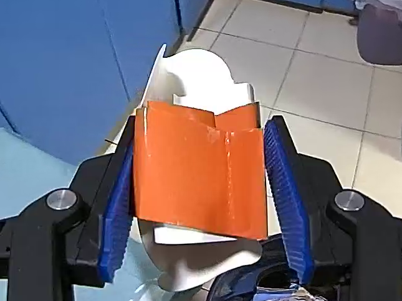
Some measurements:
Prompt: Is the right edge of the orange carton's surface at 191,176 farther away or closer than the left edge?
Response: Farther away

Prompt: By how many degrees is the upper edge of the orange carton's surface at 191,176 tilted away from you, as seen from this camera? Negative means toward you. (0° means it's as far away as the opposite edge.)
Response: 7

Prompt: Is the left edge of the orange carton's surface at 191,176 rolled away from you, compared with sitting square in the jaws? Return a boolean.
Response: False

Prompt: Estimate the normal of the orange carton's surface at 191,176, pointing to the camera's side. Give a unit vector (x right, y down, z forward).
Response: (0.46, -0.18, -0.87)

